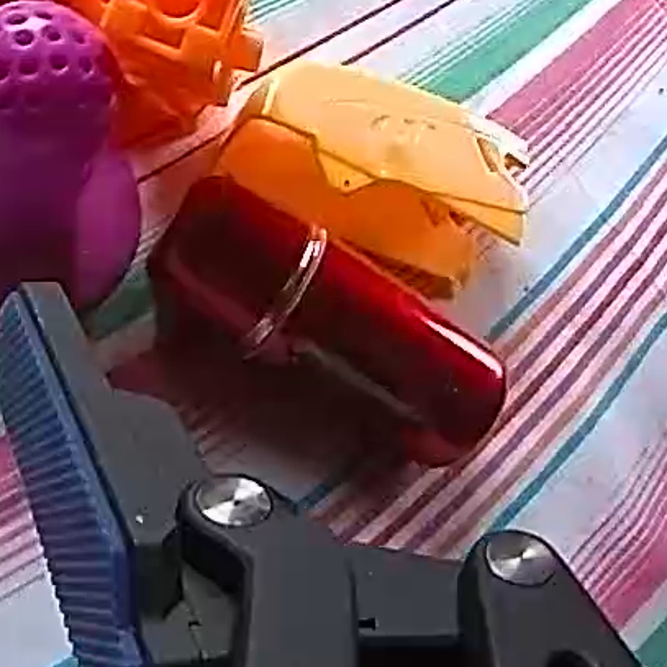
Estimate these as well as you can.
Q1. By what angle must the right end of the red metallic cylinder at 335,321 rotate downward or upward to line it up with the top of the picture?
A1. Turn it up by 31 degrees

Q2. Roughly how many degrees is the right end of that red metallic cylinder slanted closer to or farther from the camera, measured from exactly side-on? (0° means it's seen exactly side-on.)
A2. Farther by 14 degrees

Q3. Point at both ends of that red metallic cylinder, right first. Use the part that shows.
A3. 497,418 and 170,222

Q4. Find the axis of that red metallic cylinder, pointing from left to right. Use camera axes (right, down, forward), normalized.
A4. (0.83, 0.50, 0.24)

